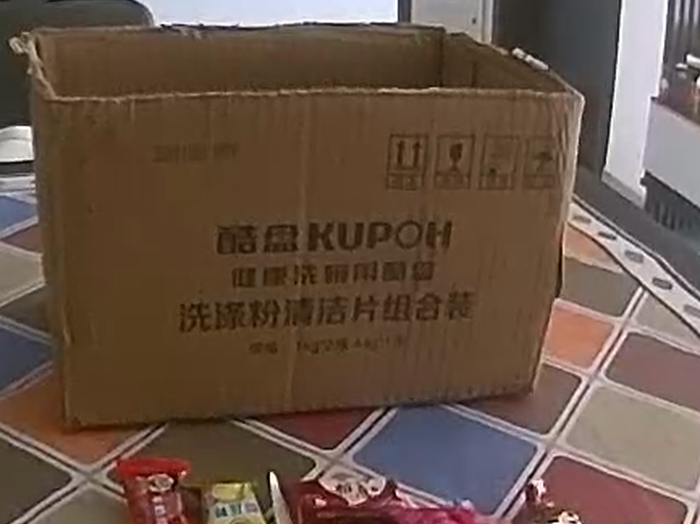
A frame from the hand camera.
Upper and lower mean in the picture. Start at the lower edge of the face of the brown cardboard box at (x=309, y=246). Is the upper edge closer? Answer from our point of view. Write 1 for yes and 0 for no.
1
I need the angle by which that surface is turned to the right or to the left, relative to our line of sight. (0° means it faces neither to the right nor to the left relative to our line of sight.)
17 degrees to the right
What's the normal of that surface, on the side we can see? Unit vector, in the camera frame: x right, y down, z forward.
x=0.30, y=0.41, z=-0.86
